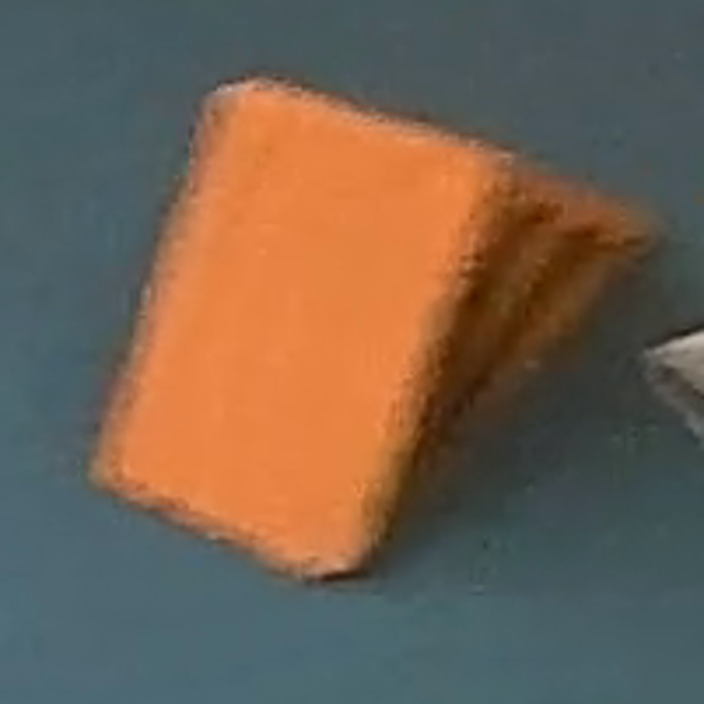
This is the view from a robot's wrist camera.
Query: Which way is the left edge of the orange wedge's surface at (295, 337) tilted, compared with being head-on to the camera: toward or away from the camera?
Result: away from the camera
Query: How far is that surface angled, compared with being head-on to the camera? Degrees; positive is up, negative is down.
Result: 6
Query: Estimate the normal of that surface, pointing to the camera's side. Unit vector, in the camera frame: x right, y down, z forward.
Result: x=-0.49, y=-0.09, z=-0.87
